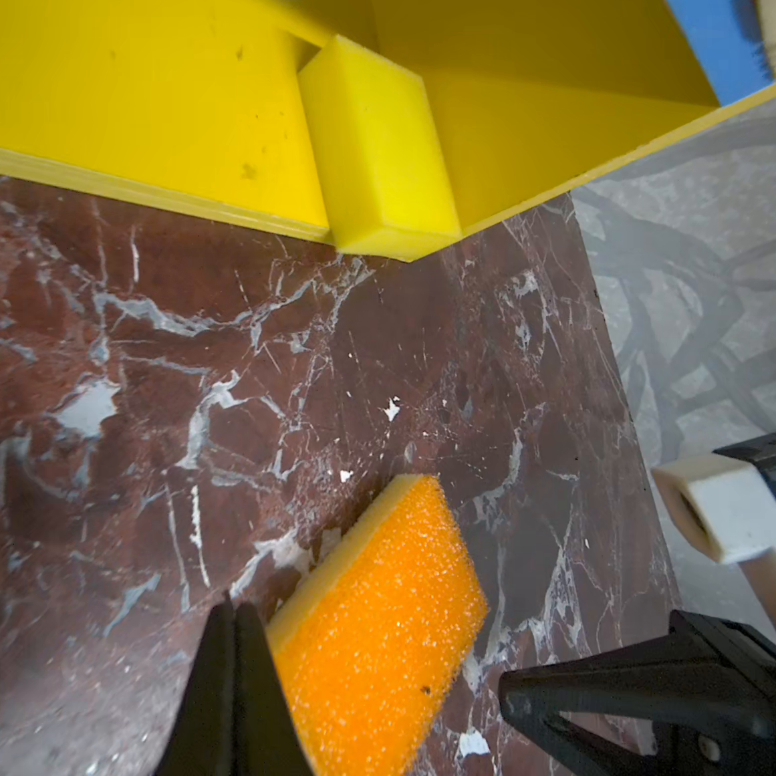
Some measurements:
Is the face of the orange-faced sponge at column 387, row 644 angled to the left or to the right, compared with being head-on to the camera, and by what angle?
51 deg right
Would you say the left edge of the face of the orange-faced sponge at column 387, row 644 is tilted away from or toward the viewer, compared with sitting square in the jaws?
toward
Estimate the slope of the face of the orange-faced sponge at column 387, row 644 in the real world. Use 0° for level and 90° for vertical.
2 deg
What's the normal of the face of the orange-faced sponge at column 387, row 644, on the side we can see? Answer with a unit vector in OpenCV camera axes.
x=0.78, y=-0.20, z=-0.59
